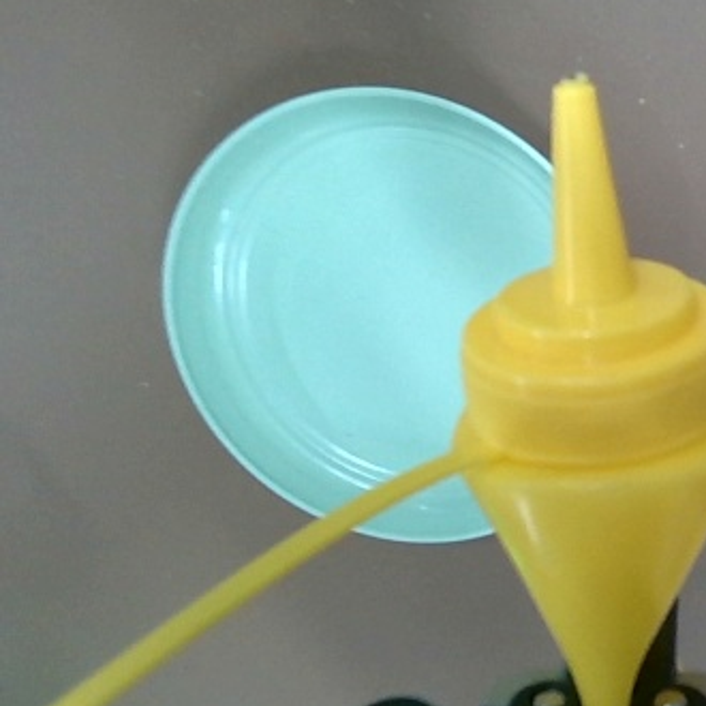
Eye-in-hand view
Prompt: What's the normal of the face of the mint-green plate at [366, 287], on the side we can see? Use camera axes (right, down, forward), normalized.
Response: (-0.39, 0.35, -0.85)

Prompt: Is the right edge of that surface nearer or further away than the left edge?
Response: nearer

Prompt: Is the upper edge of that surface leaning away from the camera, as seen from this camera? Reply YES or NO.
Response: NO

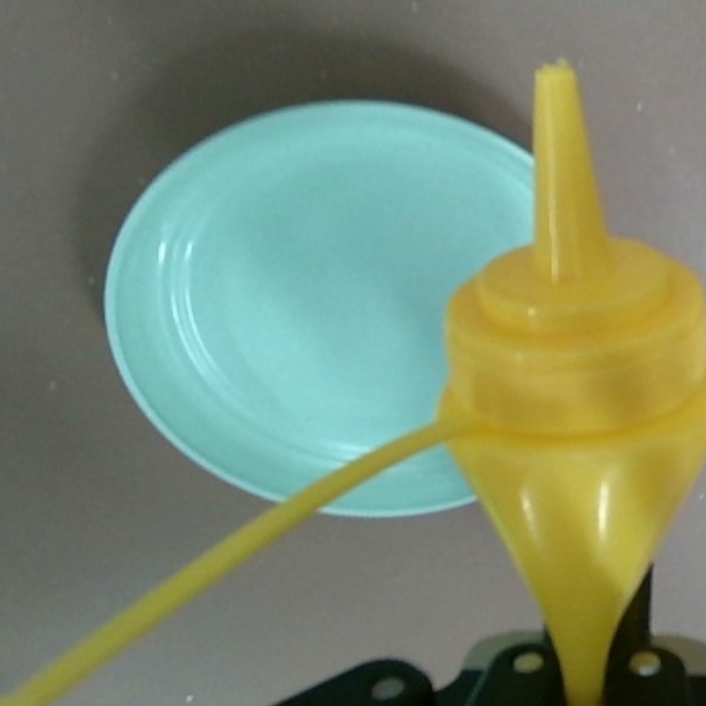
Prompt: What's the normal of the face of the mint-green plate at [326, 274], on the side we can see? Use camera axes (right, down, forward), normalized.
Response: (-0.06, 0.59, -0.80)

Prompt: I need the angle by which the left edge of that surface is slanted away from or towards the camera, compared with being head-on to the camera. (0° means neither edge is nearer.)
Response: 6° away

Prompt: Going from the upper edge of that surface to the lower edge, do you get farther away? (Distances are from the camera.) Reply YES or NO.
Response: YES

